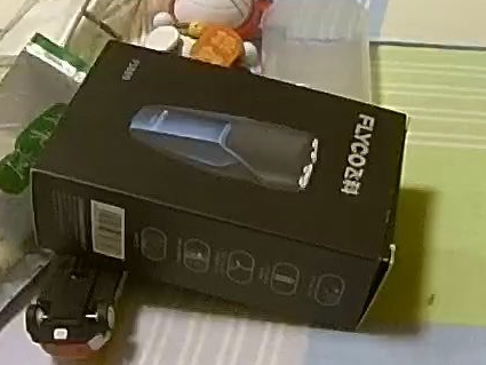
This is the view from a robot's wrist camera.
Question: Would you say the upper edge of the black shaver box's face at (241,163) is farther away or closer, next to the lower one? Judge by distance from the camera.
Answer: farther away

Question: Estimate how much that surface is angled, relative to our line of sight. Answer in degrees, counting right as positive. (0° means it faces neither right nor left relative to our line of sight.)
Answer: 7

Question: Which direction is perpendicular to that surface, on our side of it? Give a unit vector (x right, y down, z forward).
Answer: x=0.09, y=-0.66, z=-0.75

